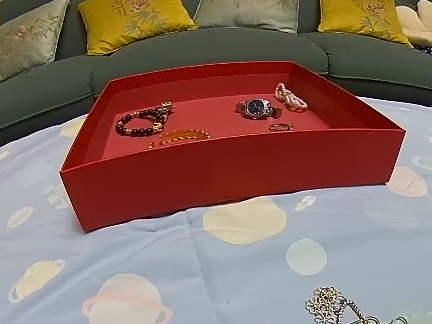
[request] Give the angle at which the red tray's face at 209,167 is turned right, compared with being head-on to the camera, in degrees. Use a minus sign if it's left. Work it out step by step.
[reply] Normal (right, down, forward): [0.18, 0.50, -0.85]
Result: 11
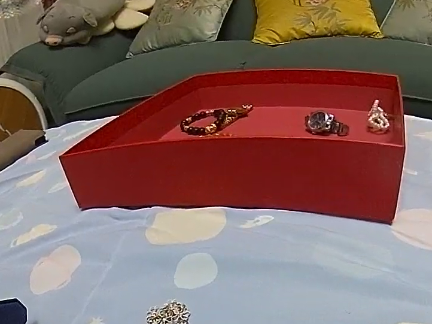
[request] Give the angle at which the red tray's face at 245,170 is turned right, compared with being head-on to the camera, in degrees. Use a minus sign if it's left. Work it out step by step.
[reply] Normal (right, down, forward): [-0.37, 0.44, -0.82]
Result: -21
